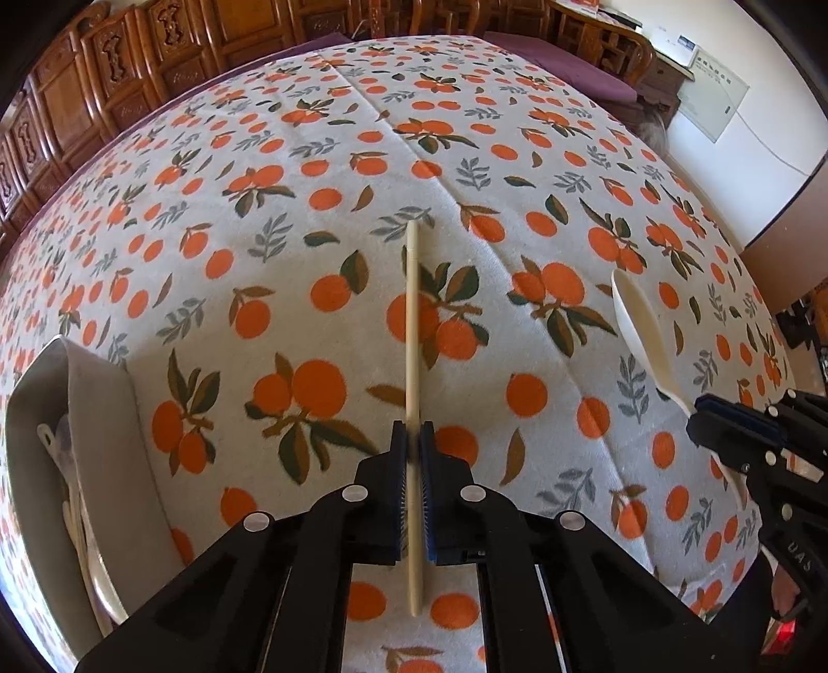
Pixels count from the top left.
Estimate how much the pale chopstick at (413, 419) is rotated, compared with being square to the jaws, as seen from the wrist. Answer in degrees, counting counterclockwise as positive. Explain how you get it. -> Ends: upper (411, 220); lower (415, 615)
Axis, lower to upper (right, down, forward): [-0.01, -0.93, 0.37]
Fingers: [-0.01, -0.22, 0.98]
Result: 1
